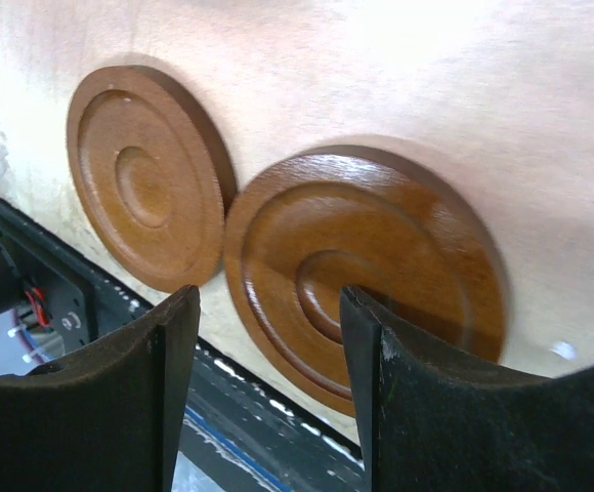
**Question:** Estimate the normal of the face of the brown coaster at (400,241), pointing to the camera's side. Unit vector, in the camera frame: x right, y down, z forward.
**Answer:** (-0.51, 0.39, -0.76)

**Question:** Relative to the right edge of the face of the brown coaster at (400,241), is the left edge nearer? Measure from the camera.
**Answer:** no

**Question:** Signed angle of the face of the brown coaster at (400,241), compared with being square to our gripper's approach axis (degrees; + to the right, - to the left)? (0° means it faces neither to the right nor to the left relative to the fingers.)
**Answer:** -36

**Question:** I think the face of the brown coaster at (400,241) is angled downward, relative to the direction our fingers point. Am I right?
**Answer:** no

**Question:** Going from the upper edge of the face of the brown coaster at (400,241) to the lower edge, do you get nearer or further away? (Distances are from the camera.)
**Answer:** further away

